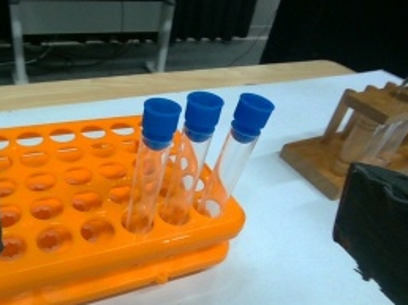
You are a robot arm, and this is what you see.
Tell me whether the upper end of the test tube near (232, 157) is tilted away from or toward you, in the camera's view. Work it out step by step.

Ends: upper (261, 96); lower (205, 215)
Axis, lower to upper (right, down, forward): x=0.29, y=-0.75, z=-0.60
Result: toward me

